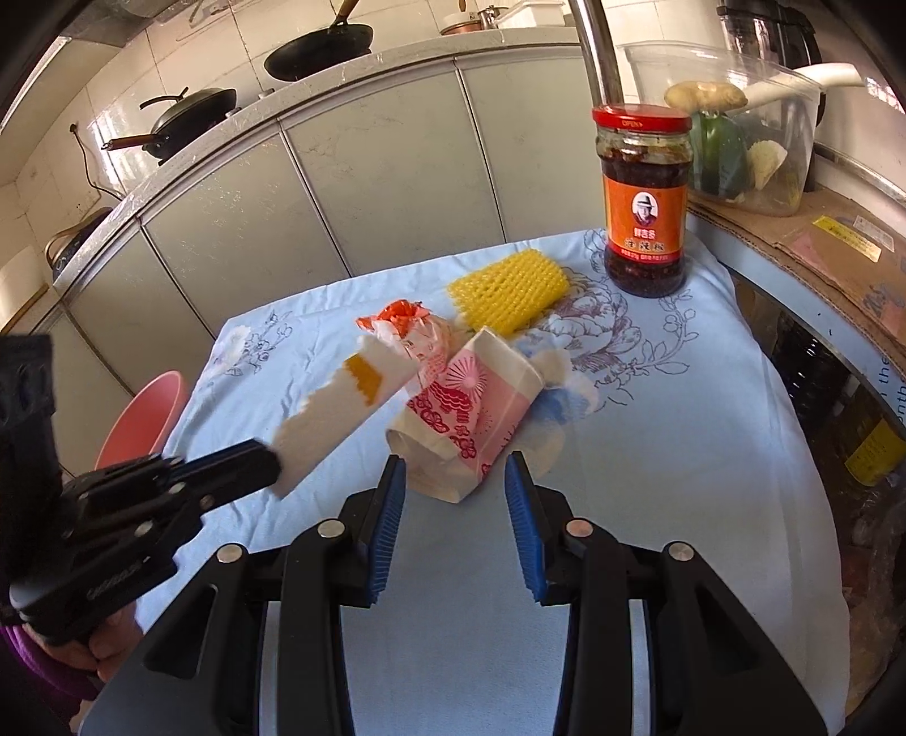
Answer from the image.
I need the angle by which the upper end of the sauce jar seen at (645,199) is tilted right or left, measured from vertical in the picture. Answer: left by 1°
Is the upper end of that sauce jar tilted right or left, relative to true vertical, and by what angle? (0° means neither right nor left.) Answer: 0°
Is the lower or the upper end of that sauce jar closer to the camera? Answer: upper
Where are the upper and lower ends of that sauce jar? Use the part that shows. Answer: (638,104) and (640,296)
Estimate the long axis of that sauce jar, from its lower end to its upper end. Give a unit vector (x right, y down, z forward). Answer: x=-0.27, y=-0.66, z=-0.70
